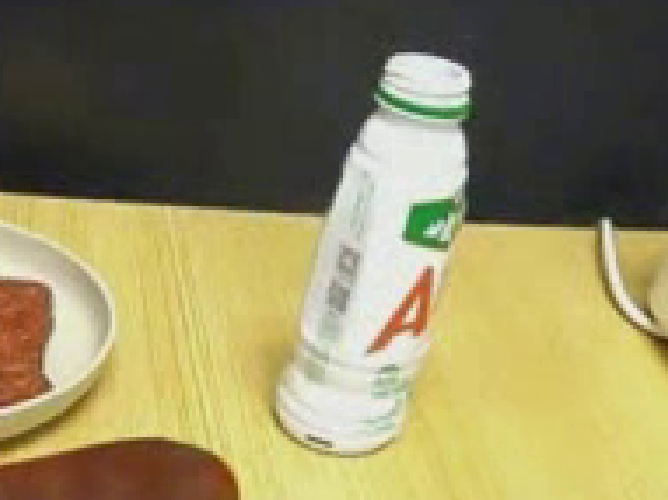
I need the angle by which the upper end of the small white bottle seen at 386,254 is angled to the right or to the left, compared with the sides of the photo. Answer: 14° to the right
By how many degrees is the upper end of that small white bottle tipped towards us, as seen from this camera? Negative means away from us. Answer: 20
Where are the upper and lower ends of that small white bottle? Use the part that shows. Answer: 430,55 and 330,451
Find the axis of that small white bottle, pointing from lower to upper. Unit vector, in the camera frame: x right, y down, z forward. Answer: (0.19, -0.92, -0.33)
